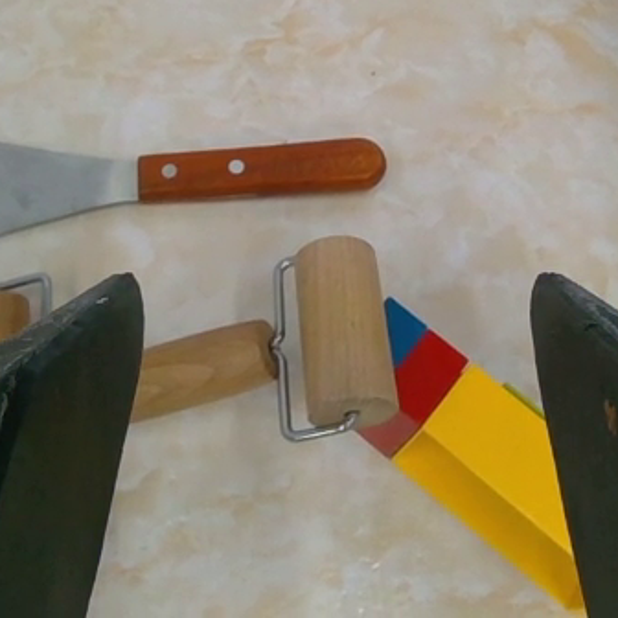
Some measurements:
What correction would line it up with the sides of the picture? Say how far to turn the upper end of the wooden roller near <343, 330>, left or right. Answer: turn it right by 7 deg
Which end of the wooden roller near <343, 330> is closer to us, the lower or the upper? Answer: lower
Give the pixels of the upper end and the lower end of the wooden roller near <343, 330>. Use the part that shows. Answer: <331, 237> and <355, 426>
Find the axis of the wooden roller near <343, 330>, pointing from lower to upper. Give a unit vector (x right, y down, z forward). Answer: [-0.10, -0.89, 0.45]
